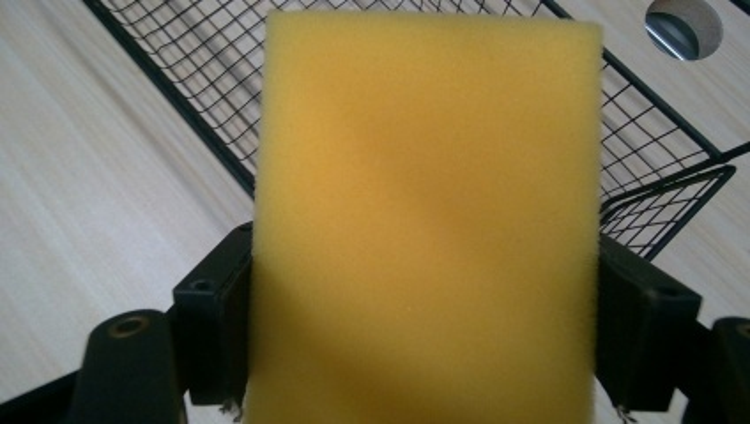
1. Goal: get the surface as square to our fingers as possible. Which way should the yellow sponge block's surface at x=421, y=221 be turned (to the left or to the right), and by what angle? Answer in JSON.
{"turn": "none", "degrees": 0}
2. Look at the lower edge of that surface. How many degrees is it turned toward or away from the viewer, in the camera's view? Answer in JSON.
{"direction": "away", "degrees": 3}
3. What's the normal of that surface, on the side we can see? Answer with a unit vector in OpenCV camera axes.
[0.00, 0.03, -1.00]
